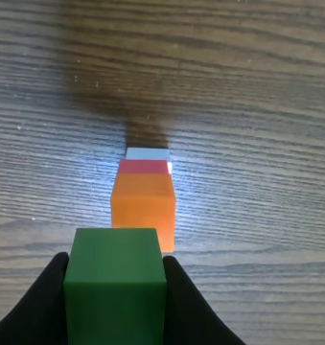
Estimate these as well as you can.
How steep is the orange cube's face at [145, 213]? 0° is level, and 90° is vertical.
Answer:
1°.
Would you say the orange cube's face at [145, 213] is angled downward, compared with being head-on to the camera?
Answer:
Yes.
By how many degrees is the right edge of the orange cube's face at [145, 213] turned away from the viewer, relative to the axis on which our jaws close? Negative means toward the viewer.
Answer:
-4
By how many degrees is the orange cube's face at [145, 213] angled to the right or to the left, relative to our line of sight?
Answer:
0°.
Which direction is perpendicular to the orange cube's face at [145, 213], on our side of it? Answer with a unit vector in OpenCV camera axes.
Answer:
(0.05, 0.33, -0.94)
